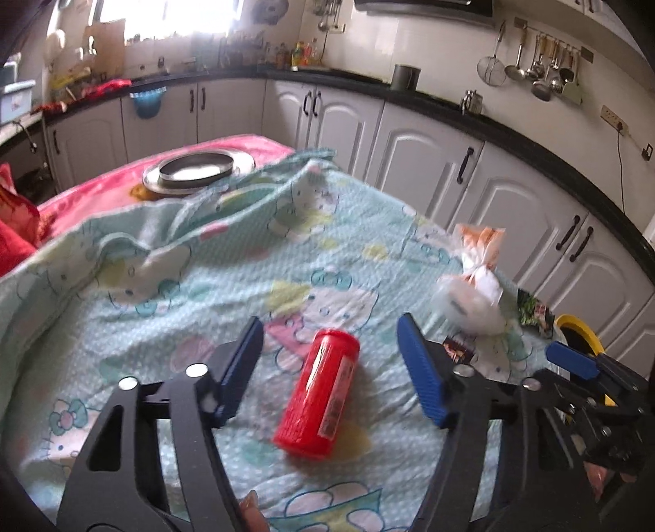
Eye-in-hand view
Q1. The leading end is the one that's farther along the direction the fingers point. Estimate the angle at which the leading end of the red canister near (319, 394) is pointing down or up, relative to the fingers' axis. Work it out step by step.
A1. Ends: upper (338, 329); lower (299, 457)
Axis, lower to upper (right, down, forward): (0.25, -0.61, 0.75)
Fingers: (-0.01, -0.28, 0.96)
Result: Up by 23 degrees

